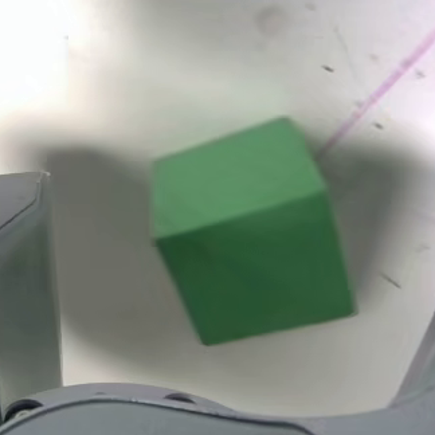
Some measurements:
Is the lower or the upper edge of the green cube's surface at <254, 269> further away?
lower
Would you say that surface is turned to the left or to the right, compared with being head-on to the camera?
right
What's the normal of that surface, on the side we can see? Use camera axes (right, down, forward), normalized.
(0.14, 0.51, -0.85)
